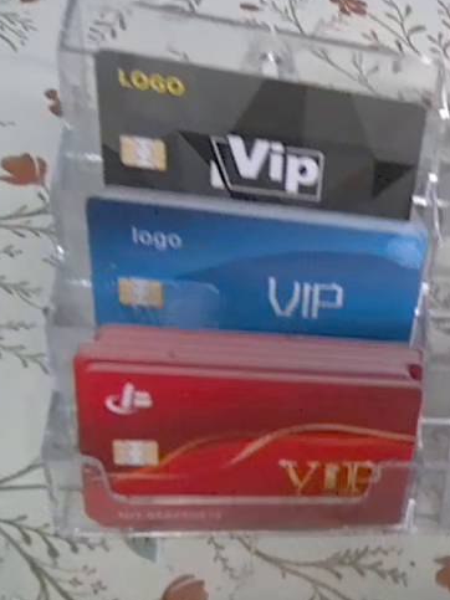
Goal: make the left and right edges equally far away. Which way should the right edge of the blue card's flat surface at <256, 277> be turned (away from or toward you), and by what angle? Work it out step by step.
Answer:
Normal (right, down, forward): (-0.09, 0.56, -0.83)
Result: turn it away from me by 5 degrees
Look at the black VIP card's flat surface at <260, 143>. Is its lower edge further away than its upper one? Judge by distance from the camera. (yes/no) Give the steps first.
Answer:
Normal (right, down, forward): (-0.08, 0.60, -0.79)
Result: yes
